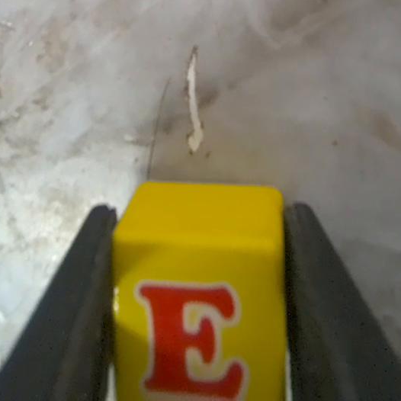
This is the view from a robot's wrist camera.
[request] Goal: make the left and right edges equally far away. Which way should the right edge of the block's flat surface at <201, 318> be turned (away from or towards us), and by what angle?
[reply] turn it away from us by 2°
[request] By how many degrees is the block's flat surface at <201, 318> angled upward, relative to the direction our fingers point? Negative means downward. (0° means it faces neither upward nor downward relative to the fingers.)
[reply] 30
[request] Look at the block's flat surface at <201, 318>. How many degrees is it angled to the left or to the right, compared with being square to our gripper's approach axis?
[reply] left by 2°
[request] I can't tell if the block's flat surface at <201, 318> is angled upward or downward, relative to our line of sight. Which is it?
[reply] down
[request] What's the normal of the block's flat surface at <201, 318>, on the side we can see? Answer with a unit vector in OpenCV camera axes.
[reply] x=-0.04, y=0.36, z=-0.93
